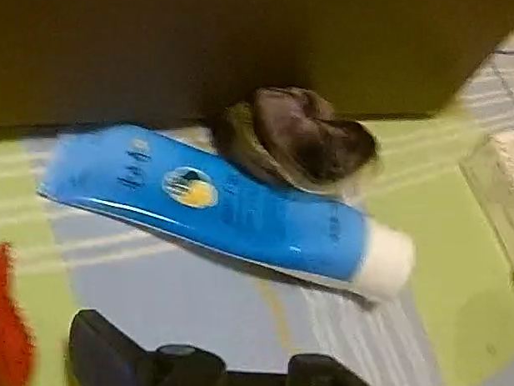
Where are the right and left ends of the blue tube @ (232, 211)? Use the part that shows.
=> (408, 279) and (52, 146)
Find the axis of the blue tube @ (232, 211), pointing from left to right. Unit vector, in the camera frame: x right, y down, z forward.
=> (0.92, 0.33, 0.19)
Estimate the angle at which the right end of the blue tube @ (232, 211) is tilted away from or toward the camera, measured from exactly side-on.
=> 10° away
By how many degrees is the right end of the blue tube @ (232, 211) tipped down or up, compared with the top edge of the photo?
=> 20° down
